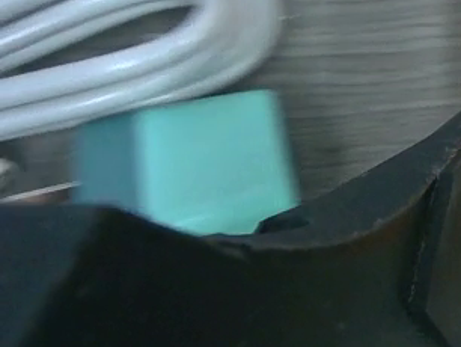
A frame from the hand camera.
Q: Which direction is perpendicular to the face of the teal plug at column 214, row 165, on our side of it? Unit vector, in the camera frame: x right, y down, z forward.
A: (-0.02, -0.08, -1.00)
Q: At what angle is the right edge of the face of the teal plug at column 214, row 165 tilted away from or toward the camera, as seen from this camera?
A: 2° toward the camera
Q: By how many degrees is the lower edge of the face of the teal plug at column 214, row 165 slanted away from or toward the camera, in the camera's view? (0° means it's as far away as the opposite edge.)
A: 5° toward the camera
